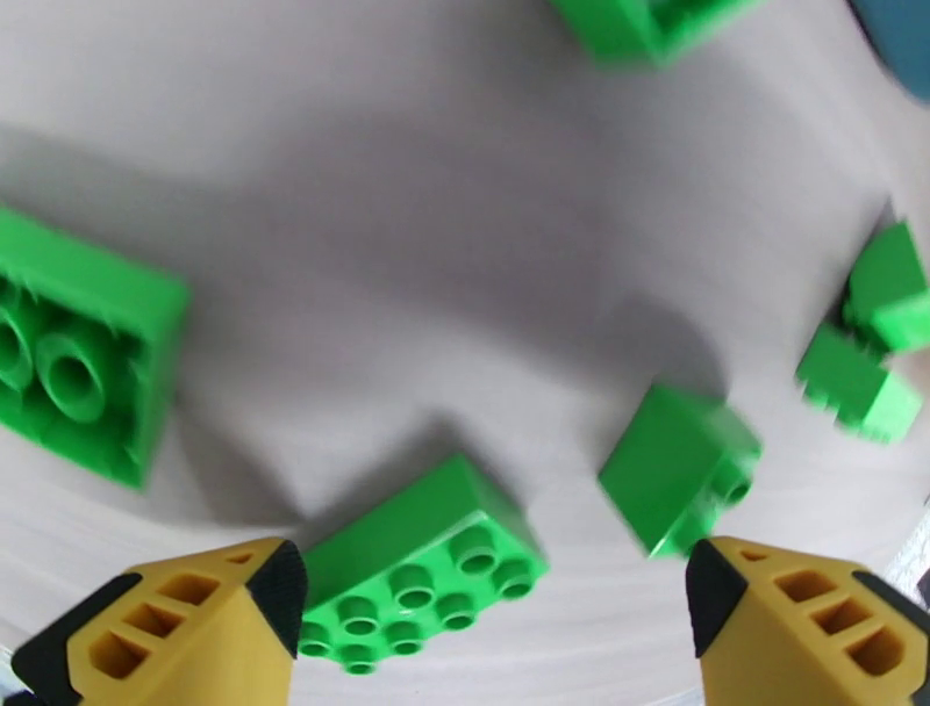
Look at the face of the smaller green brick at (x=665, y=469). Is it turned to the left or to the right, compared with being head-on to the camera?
to the left
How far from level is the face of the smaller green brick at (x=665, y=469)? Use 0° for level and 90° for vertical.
84 degrees
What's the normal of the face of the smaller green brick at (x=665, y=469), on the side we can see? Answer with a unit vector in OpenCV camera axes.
x=-0.84, y=-0.23, z=-0.49
